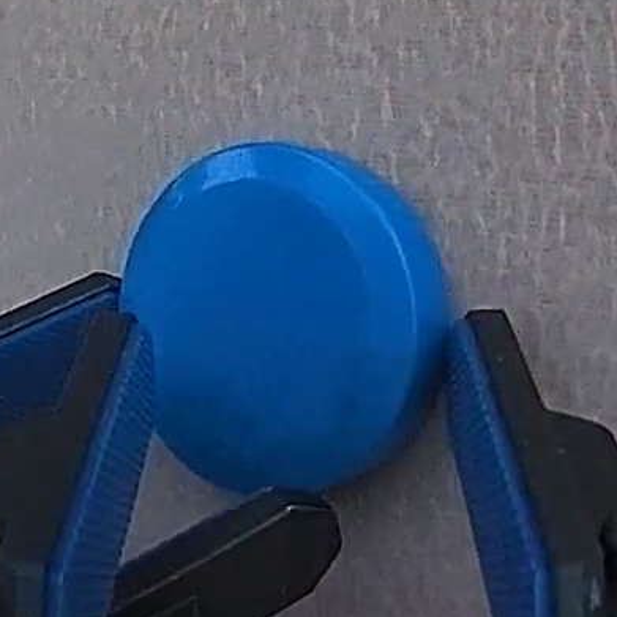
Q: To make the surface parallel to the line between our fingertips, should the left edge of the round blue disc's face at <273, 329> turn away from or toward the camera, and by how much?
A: turn it 27 degrees toward the camera
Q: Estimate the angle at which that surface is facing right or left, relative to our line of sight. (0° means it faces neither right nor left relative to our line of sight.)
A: 28 degrees left
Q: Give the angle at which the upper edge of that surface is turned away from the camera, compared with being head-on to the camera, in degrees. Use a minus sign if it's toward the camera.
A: -7
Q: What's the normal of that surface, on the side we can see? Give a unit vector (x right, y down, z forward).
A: [-0.44, 0.09, -0.89]
